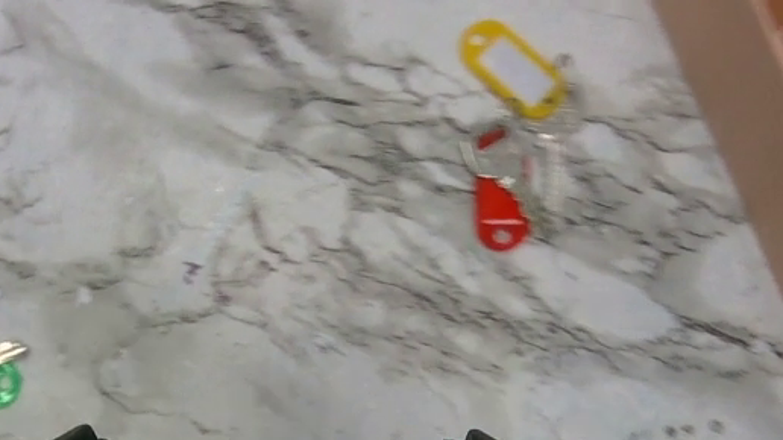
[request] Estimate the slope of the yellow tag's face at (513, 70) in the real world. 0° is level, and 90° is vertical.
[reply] 3°
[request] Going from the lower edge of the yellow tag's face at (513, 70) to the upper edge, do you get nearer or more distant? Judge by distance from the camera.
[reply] more distant
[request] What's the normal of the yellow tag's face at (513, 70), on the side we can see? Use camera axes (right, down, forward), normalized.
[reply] (0.10, -0.27, -0.96)
